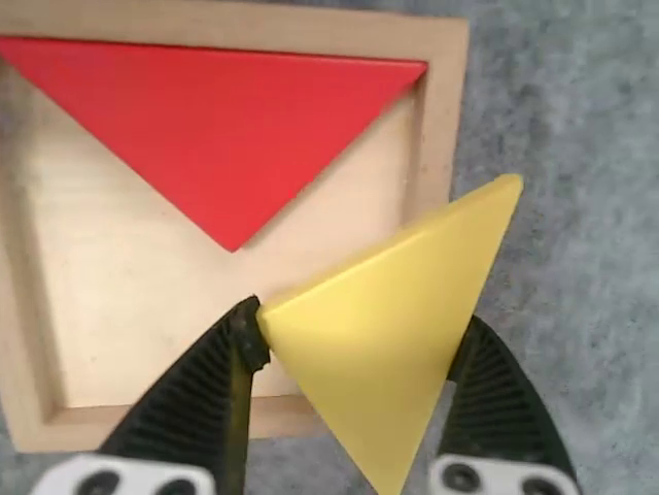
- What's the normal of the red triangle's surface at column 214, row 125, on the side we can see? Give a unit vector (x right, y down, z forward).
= x=0.15, y=0.32, z=-0.94
